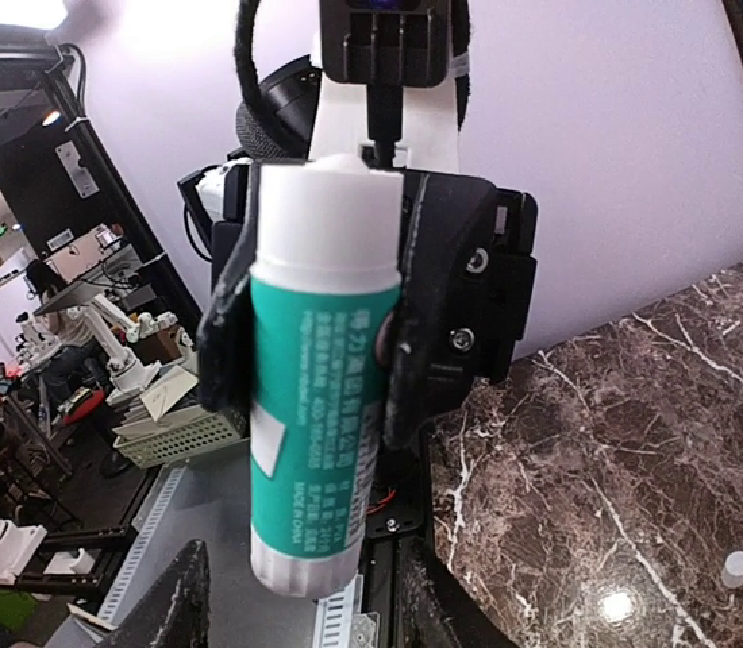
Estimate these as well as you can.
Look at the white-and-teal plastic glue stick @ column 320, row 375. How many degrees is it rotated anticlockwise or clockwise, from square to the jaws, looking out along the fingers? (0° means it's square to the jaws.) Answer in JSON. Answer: {"direction": "clockwise", "degrees": 3}
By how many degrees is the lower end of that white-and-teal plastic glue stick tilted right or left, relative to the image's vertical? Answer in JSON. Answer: {"direction": "left", "degrees": 3}
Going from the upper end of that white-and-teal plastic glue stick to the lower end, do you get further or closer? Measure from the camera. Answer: Further.
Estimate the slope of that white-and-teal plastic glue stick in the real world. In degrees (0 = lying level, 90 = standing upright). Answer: 61 deg.
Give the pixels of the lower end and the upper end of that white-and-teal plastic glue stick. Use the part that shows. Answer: column 305, row 597 and column 332, row 154
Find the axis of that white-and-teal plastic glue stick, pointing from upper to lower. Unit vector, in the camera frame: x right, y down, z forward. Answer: (-0.09, 0.94, 0.34)
